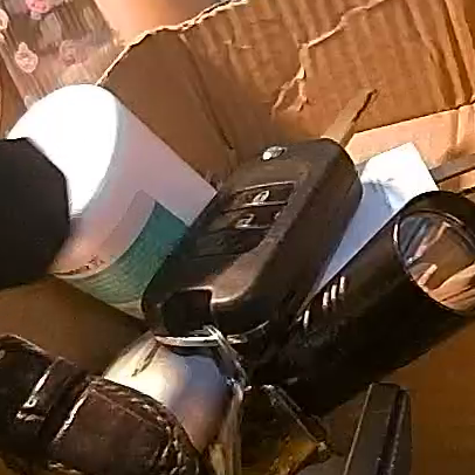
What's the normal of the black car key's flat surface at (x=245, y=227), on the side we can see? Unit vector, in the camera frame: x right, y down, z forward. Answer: x=-0.40, y=-0.78, z=-0.49
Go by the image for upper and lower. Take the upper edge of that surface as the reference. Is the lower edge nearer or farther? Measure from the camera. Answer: nearer
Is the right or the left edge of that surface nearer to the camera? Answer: right
